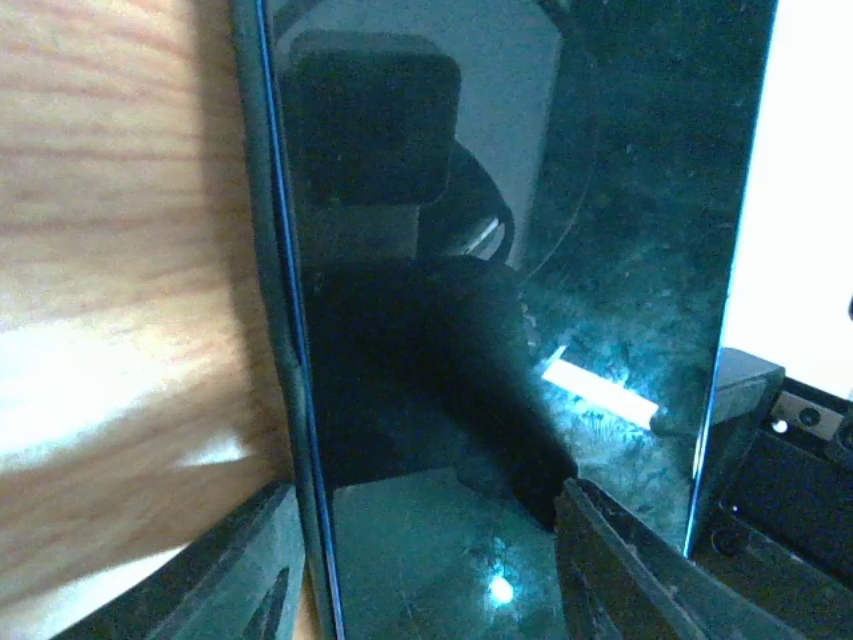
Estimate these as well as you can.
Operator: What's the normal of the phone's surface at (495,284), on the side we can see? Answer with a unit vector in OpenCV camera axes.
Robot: (0.37, 0.24, -0.89)
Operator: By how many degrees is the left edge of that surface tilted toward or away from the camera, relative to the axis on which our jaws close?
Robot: 22 degrees toward.
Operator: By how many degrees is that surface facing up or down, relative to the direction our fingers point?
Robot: 9 degrees up.
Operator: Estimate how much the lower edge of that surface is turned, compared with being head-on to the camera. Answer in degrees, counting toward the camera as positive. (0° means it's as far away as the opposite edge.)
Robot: -12
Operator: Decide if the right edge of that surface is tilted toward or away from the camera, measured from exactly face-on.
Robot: Away.
